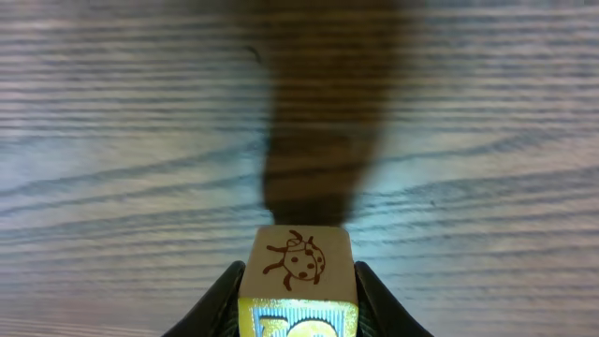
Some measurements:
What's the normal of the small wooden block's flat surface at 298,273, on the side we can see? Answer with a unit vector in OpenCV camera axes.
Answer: [0.03, -0.89, -0.46]
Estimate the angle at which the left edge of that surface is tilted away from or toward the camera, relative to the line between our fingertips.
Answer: 1° toward
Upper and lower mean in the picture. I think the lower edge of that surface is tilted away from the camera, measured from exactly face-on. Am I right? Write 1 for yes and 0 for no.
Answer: 0
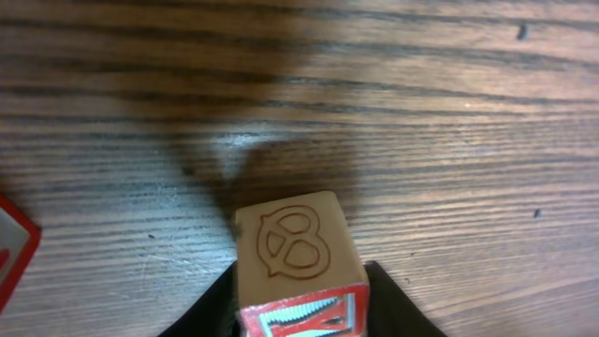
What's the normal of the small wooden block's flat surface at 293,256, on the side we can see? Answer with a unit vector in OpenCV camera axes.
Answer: [-0.08, -0.71, -0.70]
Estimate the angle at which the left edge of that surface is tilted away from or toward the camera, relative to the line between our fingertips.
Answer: 5° away
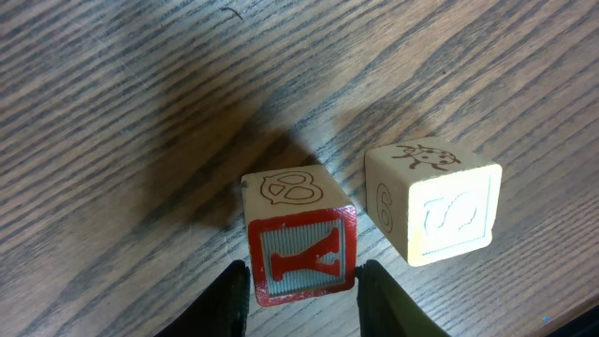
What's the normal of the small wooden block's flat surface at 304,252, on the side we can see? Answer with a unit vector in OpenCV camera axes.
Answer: [0.13, 0.32, -0.94]
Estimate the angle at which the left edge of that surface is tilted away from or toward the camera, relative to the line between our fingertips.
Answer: 8° toward
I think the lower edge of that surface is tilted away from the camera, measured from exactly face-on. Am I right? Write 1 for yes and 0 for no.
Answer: 1
